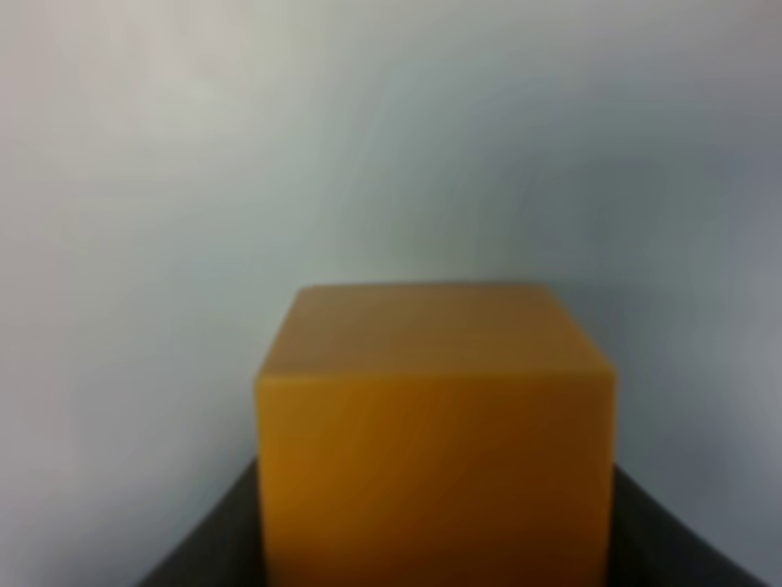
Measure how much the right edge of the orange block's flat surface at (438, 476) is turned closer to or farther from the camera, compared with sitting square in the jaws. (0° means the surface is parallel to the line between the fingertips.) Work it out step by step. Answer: Normal (right, down, forward): x=0.03, y=0.31, z=-0.95
Line between the fingertips: x=1.00, y=0.01, z=0.03
Result: 0 degrees
